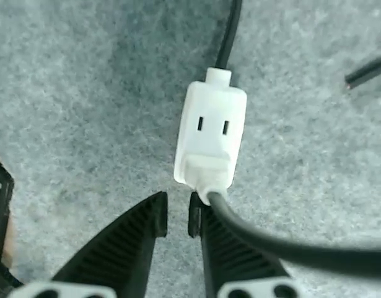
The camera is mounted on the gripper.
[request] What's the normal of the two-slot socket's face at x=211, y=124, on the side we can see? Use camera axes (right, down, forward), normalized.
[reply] [0.03, 0.20, -0.98]
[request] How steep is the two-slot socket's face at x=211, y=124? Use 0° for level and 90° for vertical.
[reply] 2 degrees
